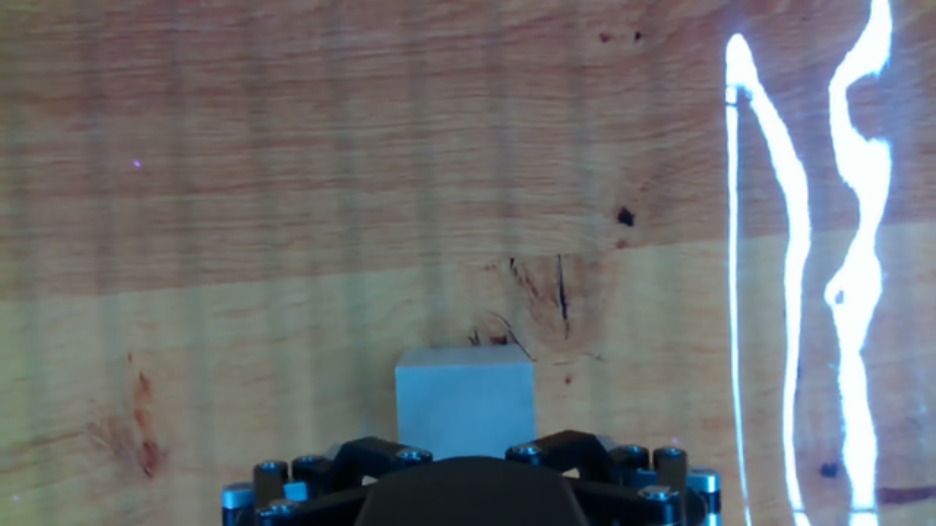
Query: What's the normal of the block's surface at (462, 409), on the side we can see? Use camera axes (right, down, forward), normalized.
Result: [0.02, -0.02, -1.00]
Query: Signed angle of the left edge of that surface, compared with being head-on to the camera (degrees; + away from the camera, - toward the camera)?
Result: -1
